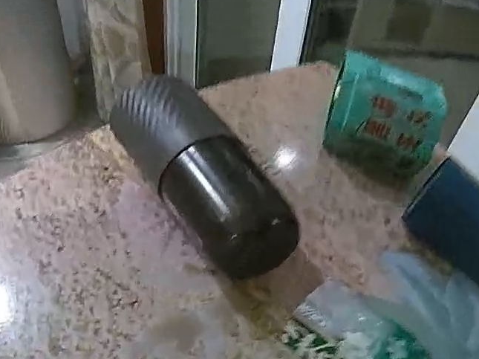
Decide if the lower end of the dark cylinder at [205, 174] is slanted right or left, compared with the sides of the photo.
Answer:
Right
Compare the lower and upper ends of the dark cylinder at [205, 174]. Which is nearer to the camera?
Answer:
The lower end
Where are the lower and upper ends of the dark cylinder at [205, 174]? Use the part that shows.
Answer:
[270, 270] and [134, 85]
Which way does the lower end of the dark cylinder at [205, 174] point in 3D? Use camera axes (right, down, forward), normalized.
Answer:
x=0.48, y=0.71, z=-0.51
